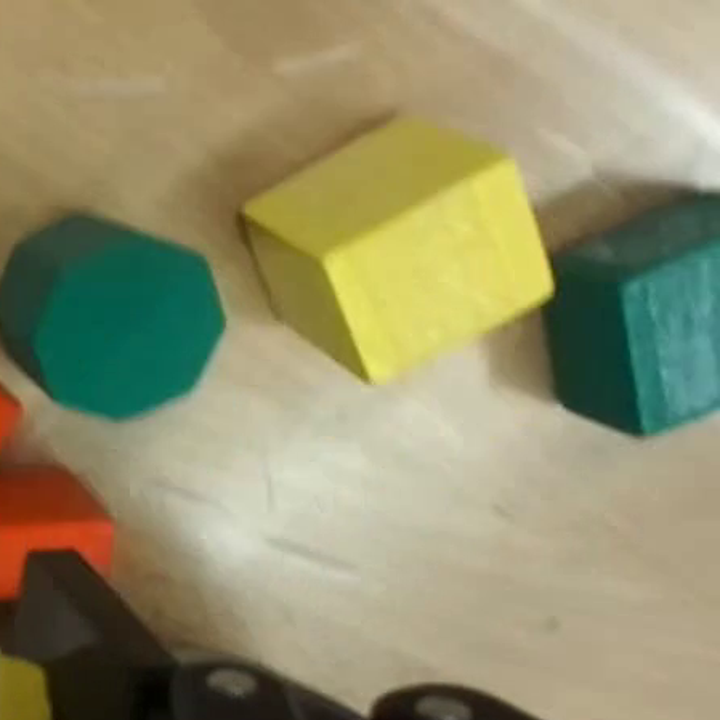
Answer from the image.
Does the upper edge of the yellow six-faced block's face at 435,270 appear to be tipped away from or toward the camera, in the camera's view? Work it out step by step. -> Normal (right, down, forward): (0.45, 0.28, -0.85)
Result: toward
